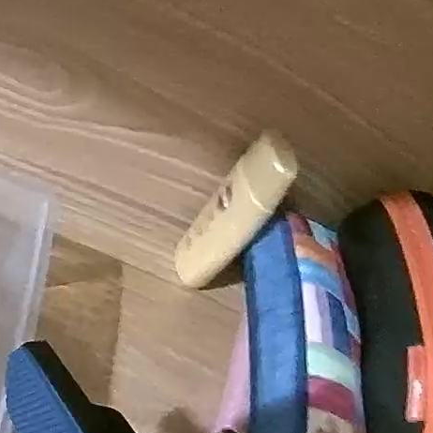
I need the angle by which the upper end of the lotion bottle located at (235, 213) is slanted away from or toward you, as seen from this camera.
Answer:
30° toward.
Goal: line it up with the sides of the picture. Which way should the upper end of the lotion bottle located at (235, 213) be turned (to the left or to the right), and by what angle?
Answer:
Turn it 37° left.
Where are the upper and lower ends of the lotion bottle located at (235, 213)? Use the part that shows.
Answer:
(286, 141) and (179, 283)
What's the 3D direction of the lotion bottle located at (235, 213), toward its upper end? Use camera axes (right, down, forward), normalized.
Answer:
[0.54, -0.66, -0.52]
